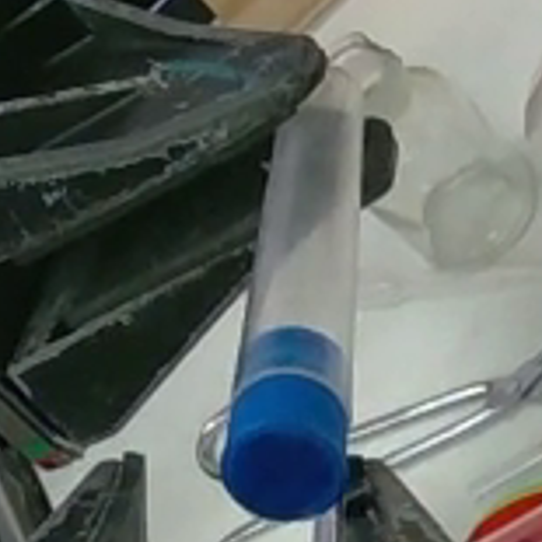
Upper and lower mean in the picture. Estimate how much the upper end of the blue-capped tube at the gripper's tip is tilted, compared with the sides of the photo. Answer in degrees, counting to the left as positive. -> -7
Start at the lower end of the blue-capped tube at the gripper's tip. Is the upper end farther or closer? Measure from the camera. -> farther
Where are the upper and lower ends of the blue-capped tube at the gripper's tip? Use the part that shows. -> <329, 67> and <277, 520>
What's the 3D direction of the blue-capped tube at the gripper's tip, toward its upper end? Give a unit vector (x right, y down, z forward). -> x=0.08, y=-0.55, z=0.83
